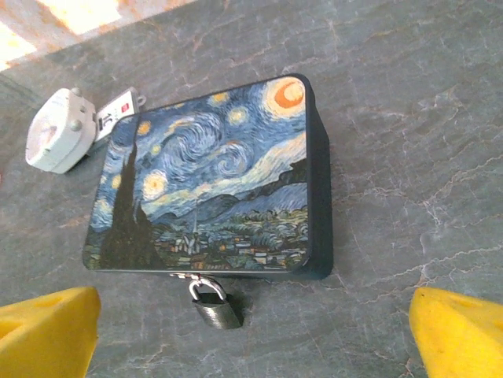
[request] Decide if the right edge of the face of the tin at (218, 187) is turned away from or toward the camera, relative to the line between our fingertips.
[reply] Toward
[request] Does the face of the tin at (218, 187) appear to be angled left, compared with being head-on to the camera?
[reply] Yes
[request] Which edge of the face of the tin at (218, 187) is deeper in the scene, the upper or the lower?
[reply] Upper
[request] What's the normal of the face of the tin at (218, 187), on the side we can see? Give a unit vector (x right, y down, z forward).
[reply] x=-0.41, y=-0.33, z=-0.85
